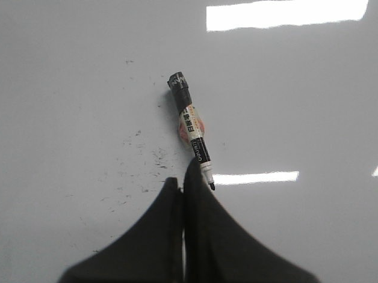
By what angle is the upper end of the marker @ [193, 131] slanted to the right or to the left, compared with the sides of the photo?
to the left by 19 deg

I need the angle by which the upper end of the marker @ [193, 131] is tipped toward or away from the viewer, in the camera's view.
away from the viewer by 11 deg

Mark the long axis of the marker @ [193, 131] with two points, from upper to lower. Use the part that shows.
[173, 73] and [213, 190]

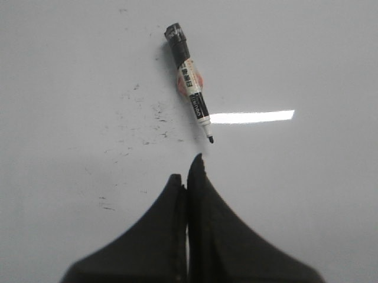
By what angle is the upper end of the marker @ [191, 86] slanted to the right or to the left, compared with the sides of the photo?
to the left by 18 deg

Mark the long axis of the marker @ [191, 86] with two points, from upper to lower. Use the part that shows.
[171, 24] and [210, 143]

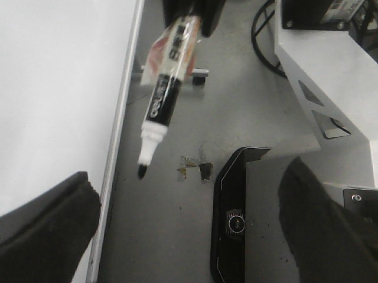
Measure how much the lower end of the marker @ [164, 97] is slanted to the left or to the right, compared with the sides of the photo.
to the left by 17 deg

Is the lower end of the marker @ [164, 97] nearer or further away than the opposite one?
nearer

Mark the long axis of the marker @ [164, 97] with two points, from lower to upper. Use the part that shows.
[139, 178] and [190, 13]

